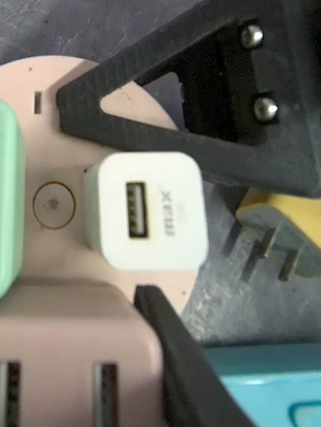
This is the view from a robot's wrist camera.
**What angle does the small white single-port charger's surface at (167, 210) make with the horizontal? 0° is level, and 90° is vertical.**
20°

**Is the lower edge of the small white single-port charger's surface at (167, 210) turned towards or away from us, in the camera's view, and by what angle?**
away by 2°

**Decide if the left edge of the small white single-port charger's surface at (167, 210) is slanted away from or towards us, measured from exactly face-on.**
towards

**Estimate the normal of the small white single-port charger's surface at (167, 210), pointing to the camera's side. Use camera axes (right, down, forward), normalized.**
[0.31, 0.04, -0.95]

